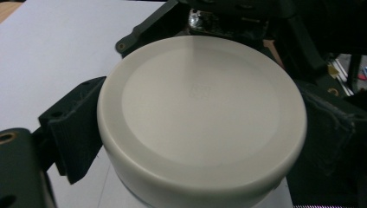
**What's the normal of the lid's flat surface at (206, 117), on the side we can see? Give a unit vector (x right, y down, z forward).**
(0.02, -0.58, -0.81)

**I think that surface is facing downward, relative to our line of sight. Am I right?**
Nope.

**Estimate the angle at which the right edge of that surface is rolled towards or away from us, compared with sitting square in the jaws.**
1 degree away.

